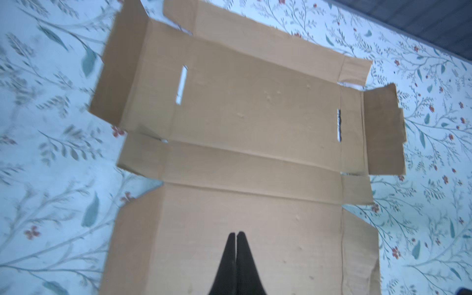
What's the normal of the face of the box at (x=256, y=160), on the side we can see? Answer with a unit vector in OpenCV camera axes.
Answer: (0.25, -0.20, -0.95)
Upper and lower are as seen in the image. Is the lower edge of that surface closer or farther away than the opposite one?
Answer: closer
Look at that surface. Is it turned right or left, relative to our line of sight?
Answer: right
